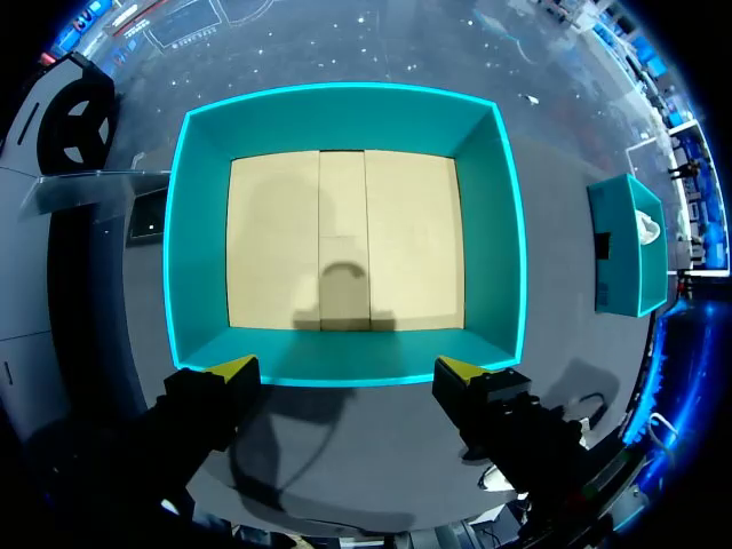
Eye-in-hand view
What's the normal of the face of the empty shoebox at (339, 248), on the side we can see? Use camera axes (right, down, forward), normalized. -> x=0.07, y=0.02, z=-1.00
